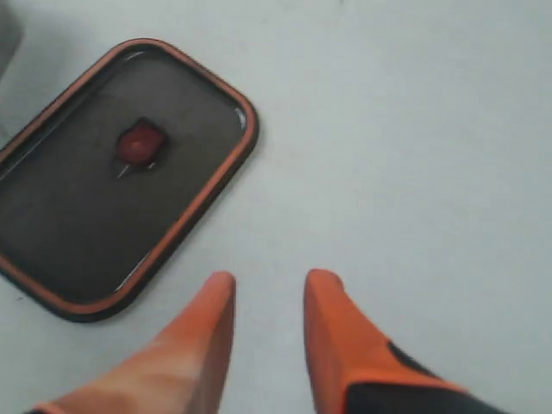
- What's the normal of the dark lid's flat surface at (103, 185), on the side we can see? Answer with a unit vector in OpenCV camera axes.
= x=0.15, y=-0.30, z=-0.94
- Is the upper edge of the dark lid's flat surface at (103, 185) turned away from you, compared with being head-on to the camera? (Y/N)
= Y
